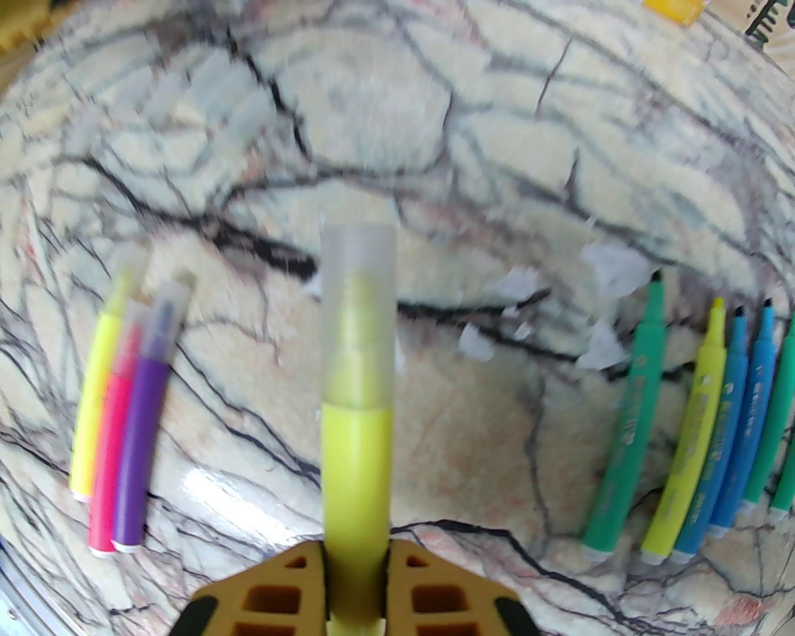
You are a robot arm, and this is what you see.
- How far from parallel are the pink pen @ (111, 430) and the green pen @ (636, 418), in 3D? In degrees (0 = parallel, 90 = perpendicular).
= 2 deg.
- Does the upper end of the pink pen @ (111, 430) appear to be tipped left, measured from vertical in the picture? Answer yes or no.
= No.
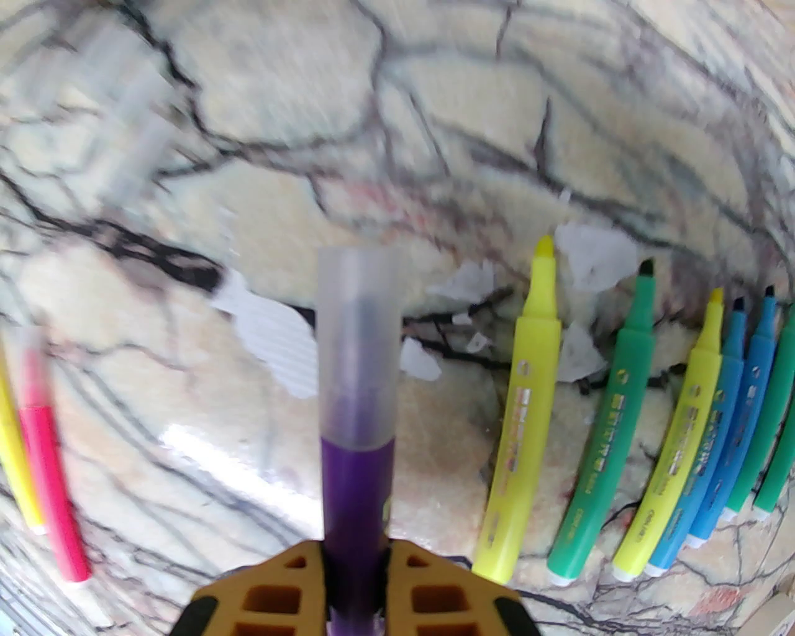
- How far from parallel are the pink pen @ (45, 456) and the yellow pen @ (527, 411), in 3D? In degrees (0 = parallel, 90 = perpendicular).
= 10 deg.
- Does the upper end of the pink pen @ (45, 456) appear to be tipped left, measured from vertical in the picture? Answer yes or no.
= Yes.
